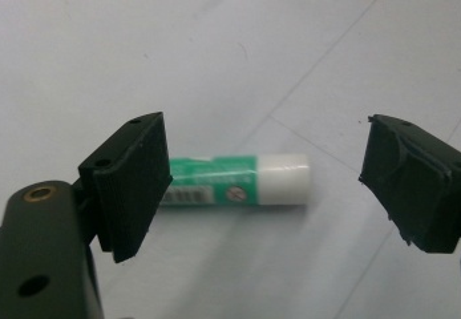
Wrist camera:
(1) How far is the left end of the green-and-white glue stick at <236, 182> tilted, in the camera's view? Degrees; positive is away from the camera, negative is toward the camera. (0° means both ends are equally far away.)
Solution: 4
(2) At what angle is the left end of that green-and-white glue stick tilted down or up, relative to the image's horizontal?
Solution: 0°
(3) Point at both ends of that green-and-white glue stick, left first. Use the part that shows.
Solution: <161, 182> and <309, 181>
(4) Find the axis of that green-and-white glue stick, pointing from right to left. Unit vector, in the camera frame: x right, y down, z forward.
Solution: (-1.00, 0.00, 0.08)
